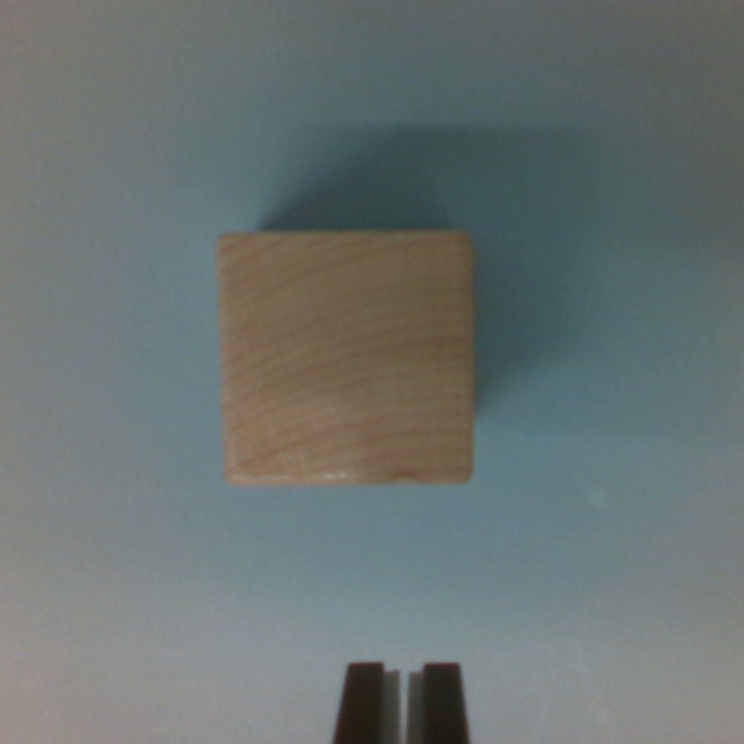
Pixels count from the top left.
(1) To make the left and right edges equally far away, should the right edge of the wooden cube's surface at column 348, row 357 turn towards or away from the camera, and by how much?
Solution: Turn it 3 degrees away from the camera.
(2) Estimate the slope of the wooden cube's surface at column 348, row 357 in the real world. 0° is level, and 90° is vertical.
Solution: 1 degree.
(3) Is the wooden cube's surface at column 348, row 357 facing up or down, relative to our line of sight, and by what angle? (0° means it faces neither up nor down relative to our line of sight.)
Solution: 7 degrees down.
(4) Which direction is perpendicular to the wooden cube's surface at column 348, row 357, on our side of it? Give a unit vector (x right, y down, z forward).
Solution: [-0.04, 0.14, -0.99]
